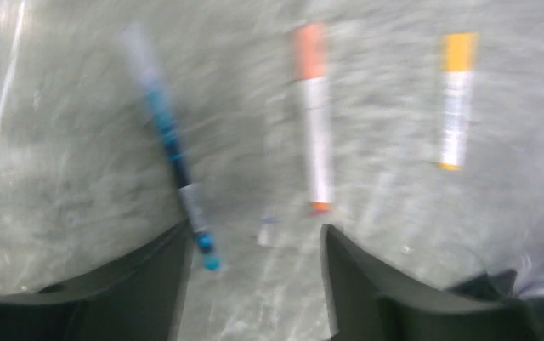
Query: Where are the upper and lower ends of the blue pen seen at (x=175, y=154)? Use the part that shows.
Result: (x=131, y=24) and (x=215, y=269)
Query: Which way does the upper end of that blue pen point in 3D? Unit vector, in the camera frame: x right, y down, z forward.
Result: x=-0.20, y=-0.91, z=-0.37
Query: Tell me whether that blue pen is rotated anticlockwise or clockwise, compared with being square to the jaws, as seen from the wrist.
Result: anticlockwise
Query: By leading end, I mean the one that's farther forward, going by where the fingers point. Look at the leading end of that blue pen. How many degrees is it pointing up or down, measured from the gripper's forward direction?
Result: 65 degrees up
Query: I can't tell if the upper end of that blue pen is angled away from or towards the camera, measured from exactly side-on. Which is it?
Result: towards the camera
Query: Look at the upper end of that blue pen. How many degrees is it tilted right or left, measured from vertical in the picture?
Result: 19 degrees left
